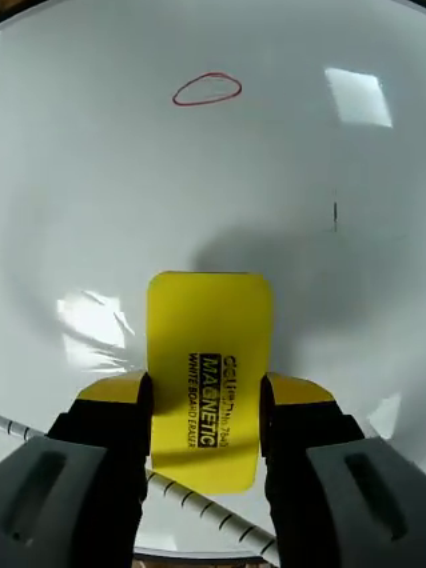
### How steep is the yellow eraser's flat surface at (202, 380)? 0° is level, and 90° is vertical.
6 degrees

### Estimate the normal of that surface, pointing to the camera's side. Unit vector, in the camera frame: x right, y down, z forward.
[0.03, 0.02, -1.00]

